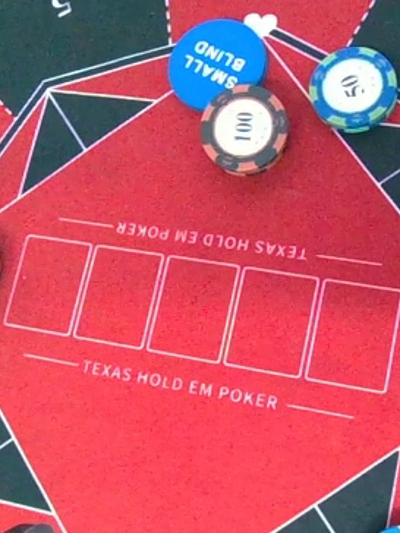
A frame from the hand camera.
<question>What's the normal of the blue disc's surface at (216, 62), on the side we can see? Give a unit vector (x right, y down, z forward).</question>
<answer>x=-0.32, y=-0.29, z=-0.90</answer>
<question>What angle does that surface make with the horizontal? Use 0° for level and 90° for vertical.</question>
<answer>0°.</answer>
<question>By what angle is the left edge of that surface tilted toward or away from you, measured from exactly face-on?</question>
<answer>Away by 20°.</answer>
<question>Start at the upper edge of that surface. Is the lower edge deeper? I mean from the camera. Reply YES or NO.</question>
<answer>NO</answer>
